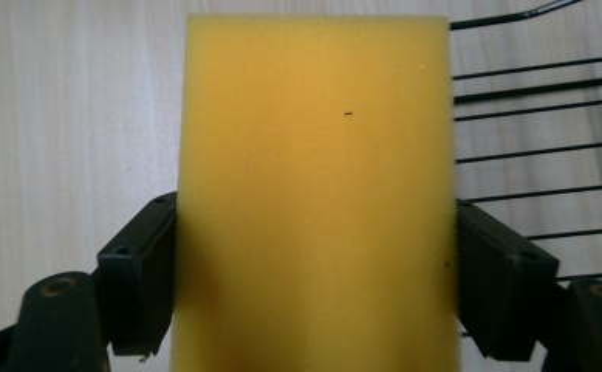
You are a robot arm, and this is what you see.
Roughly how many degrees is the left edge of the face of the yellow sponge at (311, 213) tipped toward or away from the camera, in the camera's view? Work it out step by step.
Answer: Normal (right, down, forward): x=0.07, y=-0.07, z=-0.99
Result: Toward the camera by 6°
